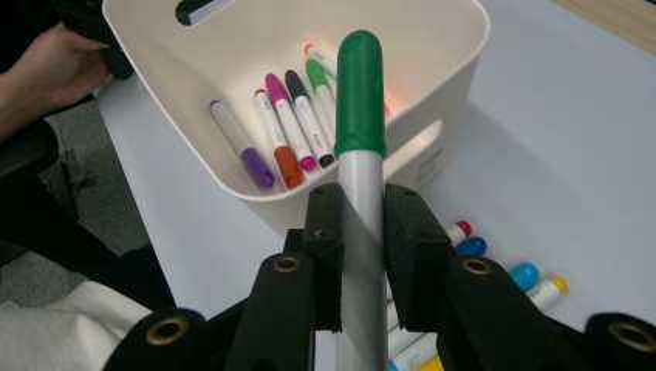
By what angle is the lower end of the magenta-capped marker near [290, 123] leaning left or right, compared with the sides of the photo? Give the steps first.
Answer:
Ends: lower [310, 170]; upper [269, 73]
Result: 23 deg right
